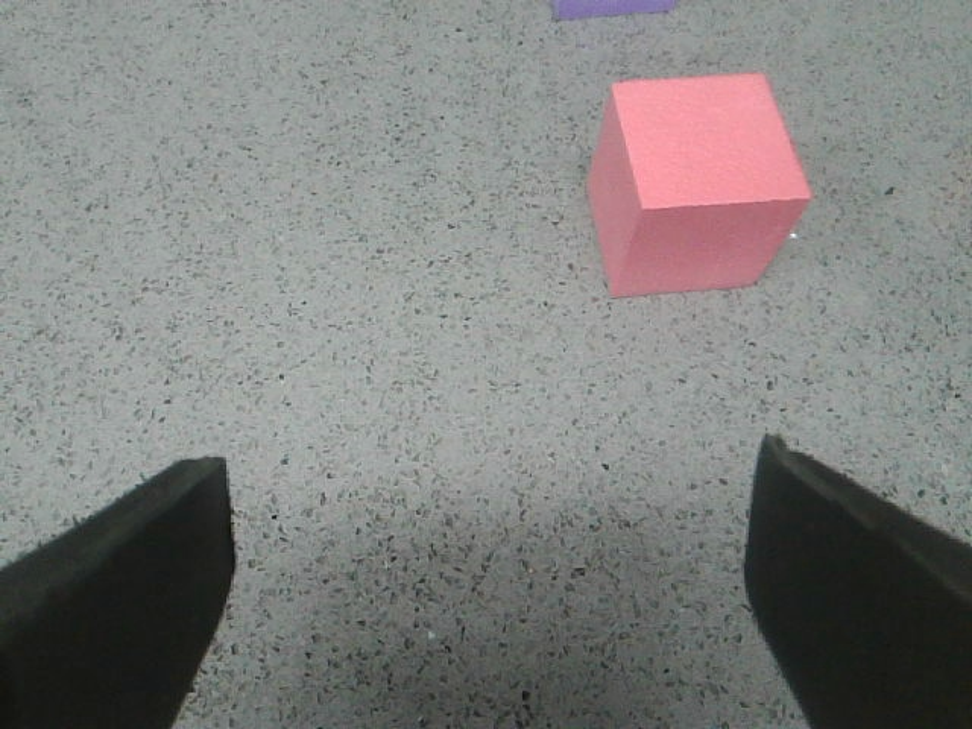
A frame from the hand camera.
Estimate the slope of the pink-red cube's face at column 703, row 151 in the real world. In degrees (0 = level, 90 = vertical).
1 degree
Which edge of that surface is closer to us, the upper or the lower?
lower
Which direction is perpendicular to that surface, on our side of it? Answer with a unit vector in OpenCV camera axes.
(0.02, -0.42, -0.91)
